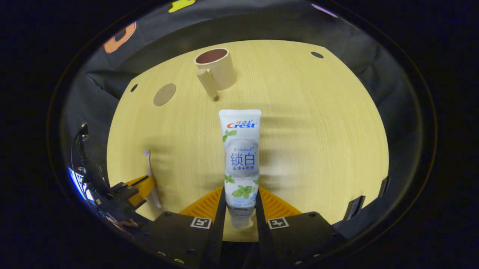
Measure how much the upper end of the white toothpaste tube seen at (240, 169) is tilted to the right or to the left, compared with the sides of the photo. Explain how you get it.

Ends: upper (240, 109); lower (240, 228)
Result: 0 deg.

